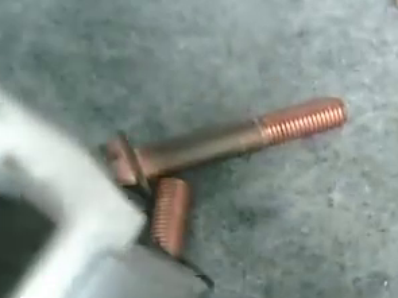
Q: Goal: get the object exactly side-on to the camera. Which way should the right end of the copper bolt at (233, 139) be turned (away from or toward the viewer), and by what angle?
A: turn it toward the viewer by 13 degrees
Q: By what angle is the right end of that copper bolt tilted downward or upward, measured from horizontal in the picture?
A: upward by 16 degrees
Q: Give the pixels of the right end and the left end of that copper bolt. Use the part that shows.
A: (345, 108) and (112, 172)
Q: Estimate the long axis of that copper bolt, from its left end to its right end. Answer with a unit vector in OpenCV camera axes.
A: (0.94, -0.31, 0.16)
